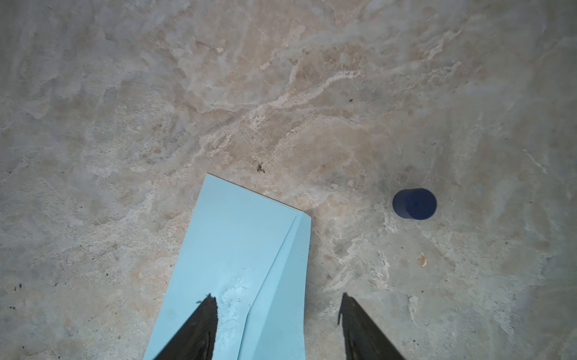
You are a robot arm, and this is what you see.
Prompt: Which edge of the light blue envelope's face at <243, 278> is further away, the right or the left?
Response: Left

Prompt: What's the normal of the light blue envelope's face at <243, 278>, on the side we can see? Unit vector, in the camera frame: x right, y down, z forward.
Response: x=-0.07, y=-0.10, z=-0.99

